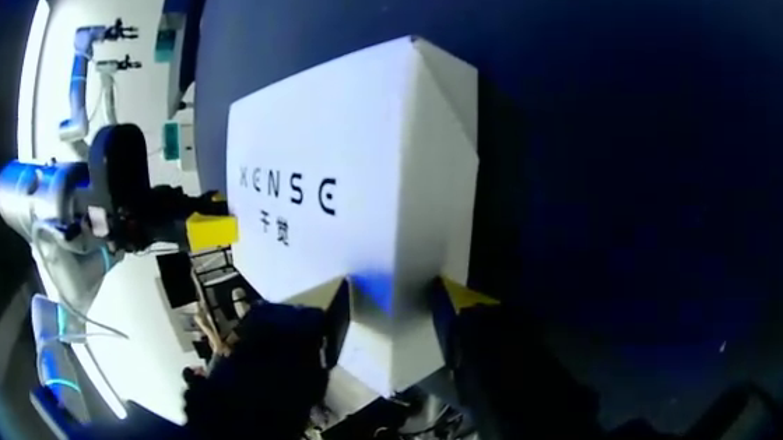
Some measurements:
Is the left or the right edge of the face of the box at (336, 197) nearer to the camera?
The right edge
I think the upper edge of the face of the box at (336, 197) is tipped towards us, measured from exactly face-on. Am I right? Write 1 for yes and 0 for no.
1
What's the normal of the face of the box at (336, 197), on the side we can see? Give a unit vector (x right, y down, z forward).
(-0.67, 0.16, -0.73)
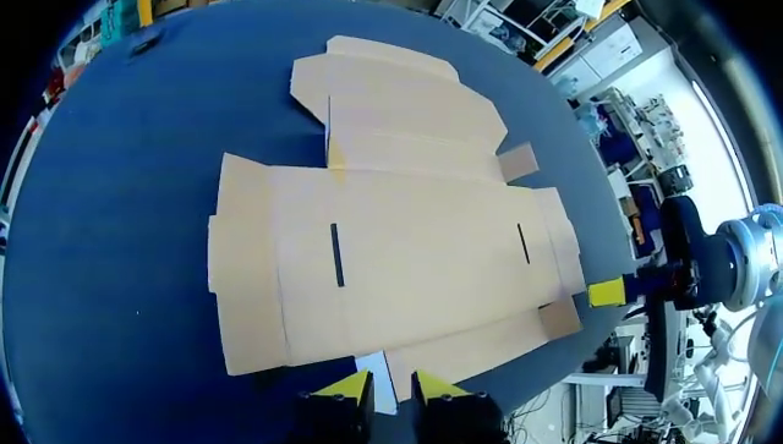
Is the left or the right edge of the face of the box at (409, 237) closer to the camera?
The left edge
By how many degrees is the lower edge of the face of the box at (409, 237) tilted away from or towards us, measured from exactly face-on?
21 degrees towards us
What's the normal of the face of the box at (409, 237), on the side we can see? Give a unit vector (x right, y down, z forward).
(0.36, -0.38, -0.85)
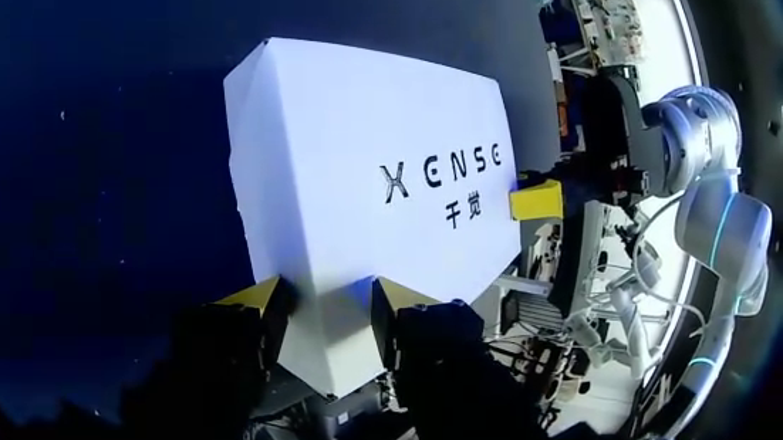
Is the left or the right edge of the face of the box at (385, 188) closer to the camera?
The left edge
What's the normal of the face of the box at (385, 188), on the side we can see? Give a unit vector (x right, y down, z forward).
(0.72, 0.05, -0.69)
